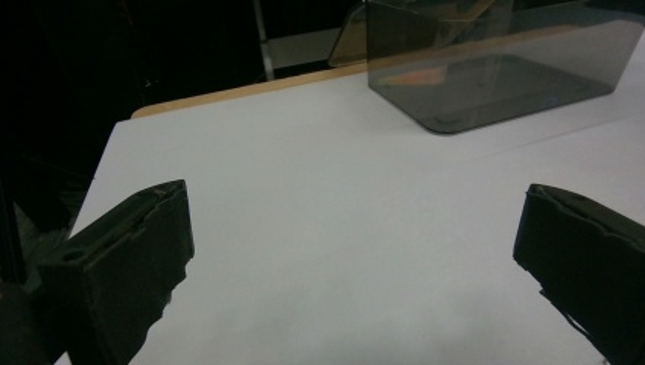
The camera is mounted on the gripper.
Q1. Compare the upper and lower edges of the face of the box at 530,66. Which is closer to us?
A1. upper

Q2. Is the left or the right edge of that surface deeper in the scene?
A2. right

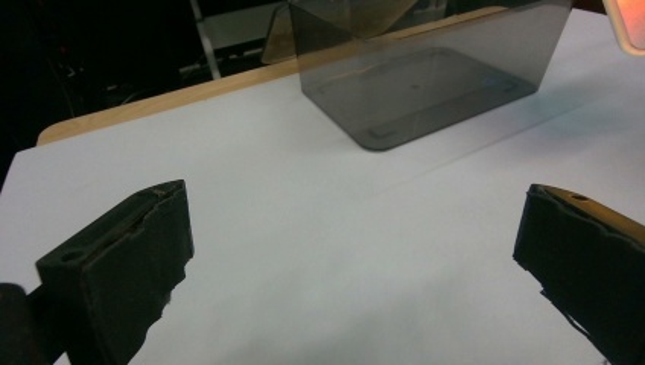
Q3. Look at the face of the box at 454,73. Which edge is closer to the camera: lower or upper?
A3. upper

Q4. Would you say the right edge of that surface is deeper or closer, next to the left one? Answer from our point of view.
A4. deeper

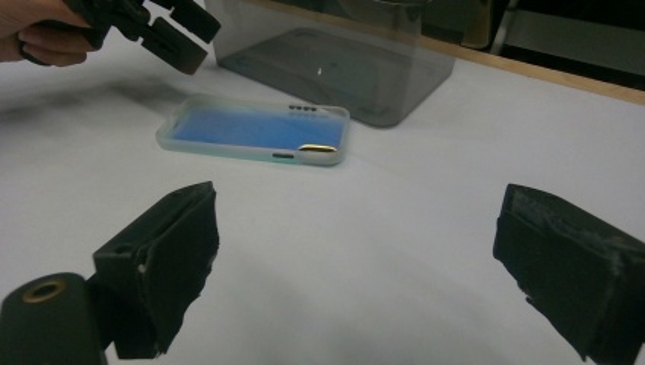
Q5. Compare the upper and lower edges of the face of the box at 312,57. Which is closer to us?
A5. upper

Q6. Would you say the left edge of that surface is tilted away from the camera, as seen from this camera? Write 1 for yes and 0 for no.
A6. 1

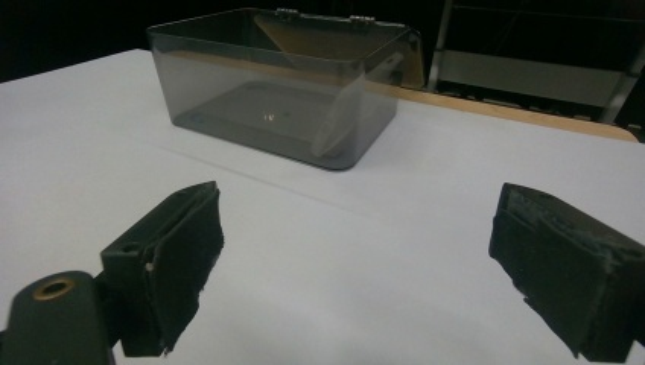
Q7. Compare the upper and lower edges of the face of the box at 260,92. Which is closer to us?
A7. upper

